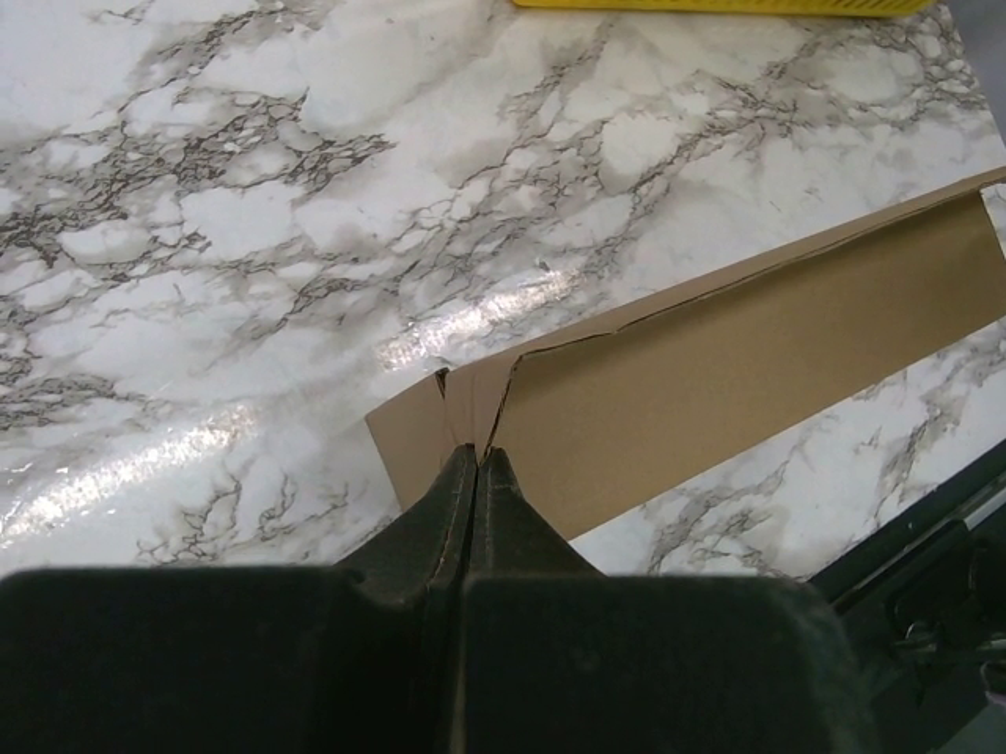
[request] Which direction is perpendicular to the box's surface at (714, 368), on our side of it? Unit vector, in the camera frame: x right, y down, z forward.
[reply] [0.36, -0.04, -0.93]
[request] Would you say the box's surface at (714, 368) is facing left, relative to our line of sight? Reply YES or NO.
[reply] NO
